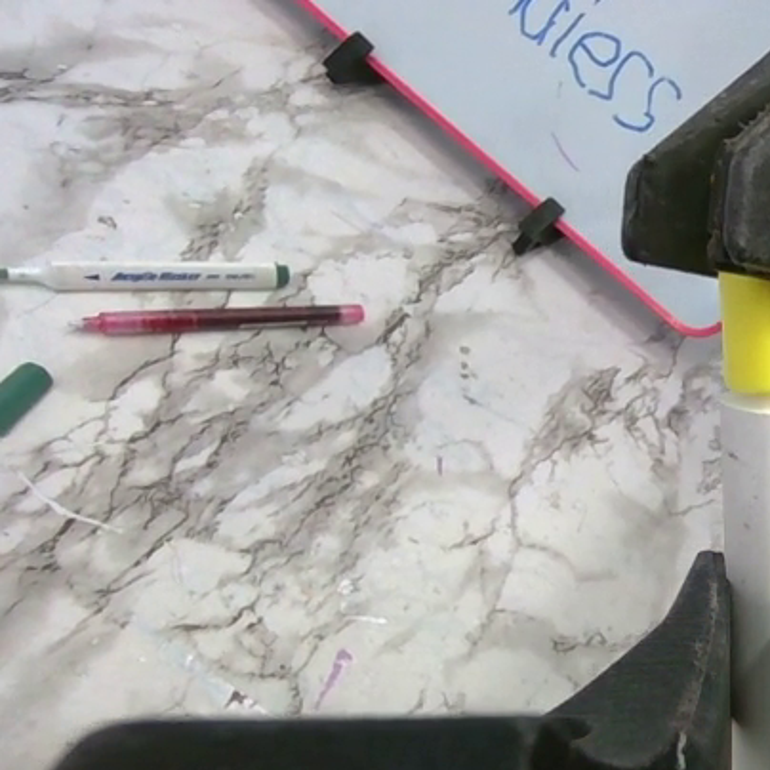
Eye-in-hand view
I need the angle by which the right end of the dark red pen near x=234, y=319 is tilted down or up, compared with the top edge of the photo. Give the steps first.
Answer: Ends: right x=363, y=314; left x=81, y=324
Result: 2° up
